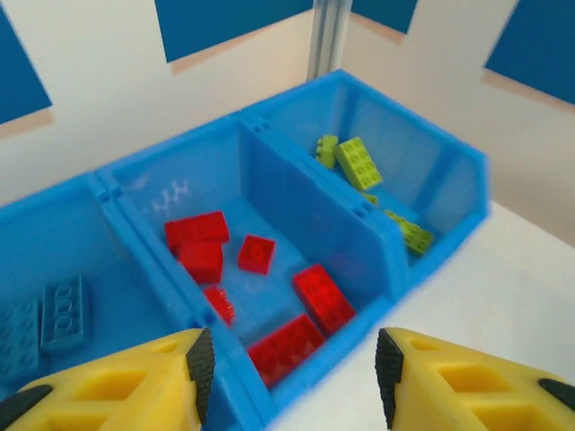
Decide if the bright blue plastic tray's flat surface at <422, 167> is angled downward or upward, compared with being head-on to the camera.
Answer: down
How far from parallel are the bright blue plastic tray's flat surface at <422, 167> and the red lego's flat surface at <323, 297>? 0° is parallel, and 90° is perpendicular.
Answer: 85°
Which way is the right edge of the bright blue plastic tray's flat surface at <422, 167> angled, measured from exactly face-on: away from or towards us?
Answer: towards
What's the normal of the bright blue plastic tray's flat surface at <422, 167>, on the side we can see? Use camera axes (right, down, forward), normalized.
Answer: x=-0.75, y=0.44, z=-0.50
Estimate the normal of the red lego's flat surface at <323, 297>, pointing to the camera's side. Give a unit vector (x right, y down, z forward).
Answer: x=0.06, y=-0.60, z=-0.80
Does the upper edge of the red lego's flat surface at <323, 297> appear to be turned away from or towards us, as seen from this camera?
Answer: away
